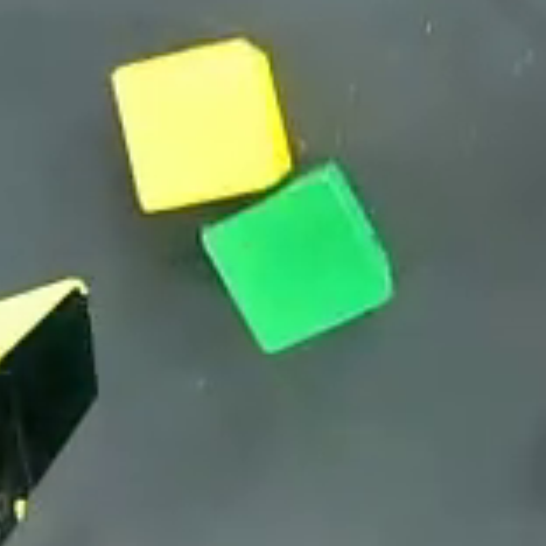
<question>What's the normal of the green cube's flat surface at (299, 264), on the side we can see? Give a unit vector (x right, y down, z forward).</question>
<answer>x=-0.12, y=0.24, z=-0.96</answer>
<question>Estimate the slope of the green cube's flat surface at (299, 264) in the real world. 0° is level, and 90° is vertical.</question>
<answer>1°</answer>
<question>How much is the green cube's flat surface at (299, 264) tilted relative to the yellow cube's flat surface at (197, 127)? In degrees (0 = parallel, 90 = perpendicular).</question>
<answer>1°</answer>
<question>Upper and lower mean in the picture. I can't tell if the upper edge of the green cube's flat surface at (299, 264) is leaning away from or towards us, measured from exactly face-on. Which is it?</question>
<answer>Towards us</answer>
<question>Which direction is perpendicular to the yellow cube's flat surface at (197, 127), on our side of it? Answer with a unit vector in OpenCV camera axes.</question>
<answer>x=-0.10, y=0.24, z=-0.97</answer>
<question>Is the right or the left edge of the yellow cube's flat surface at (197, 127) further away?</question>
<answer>The left edge</answer>
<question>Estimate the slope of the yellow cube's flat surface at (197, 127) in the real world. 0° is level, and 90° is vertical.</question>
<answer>2°</answer>
